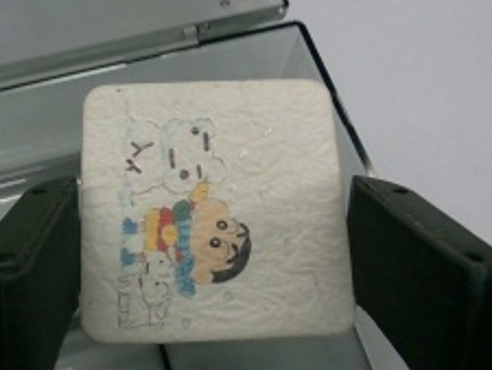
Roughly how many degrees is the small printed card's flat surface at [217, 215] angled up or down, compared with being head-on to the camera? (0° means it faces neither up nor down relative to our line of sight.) up by 7°
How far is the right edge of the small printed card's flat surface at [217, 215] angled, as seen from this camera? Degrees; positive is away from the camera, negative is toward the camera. 5
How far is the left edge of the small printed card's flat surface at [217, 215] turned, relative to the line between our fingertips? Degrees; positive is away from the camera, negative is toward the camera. 0
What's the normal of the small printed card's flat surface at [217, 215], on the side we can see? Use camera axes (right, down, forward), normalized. [0.15, -0.19, -0.97]
